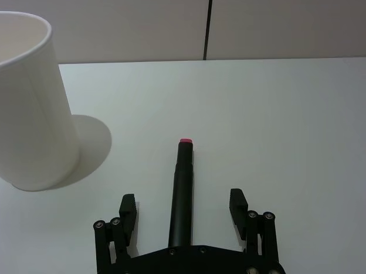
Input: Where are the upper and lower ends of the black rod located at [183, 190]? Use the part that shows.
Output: [186, 138] and [179, 247]
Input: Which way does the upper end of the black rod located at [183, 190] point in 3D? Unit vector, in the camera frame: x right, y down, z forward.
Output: (0.05, -0.71, 0.70)
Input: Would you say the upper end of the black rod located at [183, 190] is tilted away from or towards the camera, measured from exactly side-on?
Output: Away
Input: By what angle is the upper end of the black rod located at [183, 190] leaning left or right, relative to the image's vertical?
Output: 3° right
